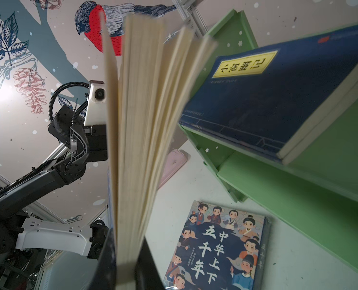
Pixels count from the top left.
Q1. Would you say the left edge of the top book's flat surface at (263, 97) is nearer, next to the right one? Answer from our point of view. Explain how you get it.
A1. Normal (right, down, forward): (-0.65, -0.53, -0.54)
Result: no

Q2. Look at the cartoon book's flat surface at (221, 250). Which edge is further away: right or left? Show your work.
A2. Normal (right, down, forward): (-0.52, -0.67, -0.53)
Result: left

